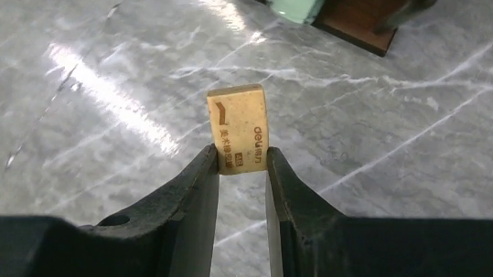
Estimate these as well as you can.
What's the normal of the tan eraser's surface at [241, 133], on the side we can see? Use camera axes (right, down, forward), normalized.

[0.05, 0.30, -0.95]

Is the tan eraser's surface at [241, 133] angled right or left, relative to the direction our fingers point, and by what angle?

right by 6°

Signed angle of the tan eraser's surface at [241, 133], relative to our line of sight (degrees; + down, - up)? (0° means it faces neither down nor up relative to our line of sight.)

17

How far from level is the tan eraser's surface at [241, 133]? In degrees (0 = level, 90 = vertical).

14°

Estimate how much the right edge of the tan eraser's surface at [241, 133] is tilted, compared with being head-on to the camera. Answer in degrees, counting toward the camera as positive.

-2

